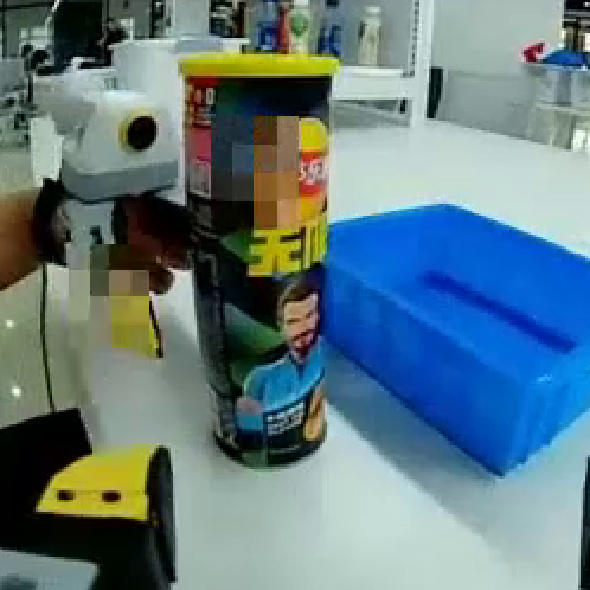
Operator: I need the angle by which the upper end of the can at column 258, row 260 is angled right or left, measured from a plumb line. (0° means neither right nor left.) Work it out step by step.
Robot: Ends: upper column 261, row 55; lower column 270, row 464
Axis, lower to upper (right, down, forward): [0.01, -0.88, -0.48]
Up: [-0.01, -0.88, -0.47]
Result: 1° right
